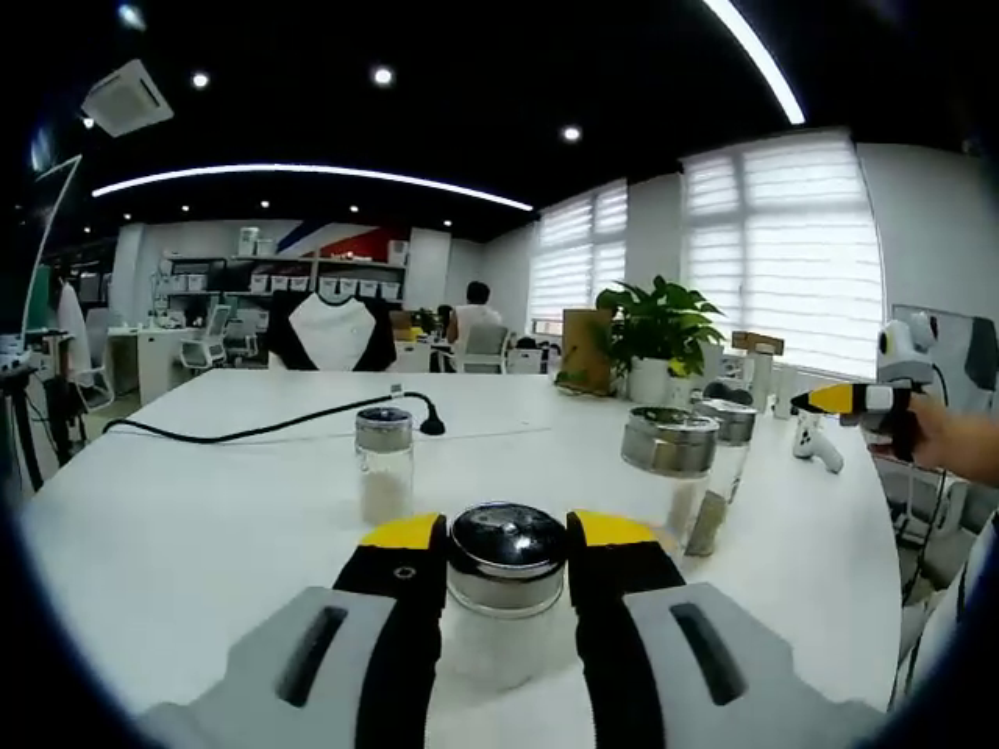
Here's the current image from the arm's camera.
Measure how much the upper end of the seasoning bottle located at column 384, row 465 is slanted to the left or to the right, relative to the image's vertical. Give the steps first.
Ends: upper column 384, row 407; lower column 386, row 523
Result: Left by 1°.
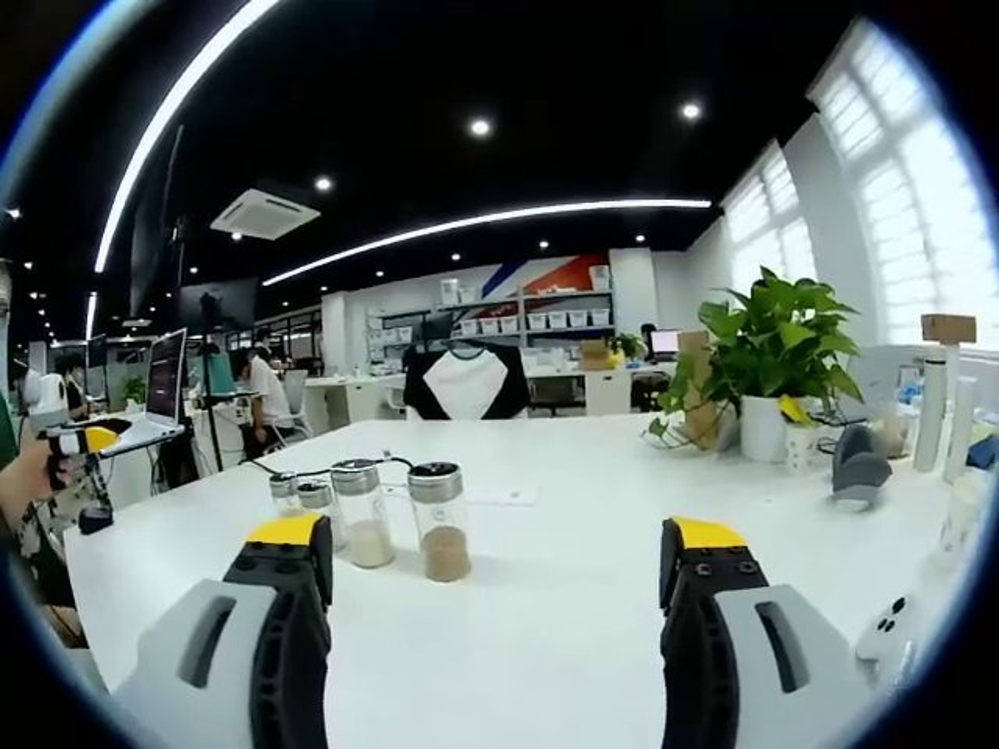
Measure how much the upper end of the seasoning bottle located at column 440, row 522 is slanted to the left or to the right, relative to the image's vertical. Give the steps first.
Ends: upper column 433, row 463; lower column 449, row 581
Result: Left by 8°.
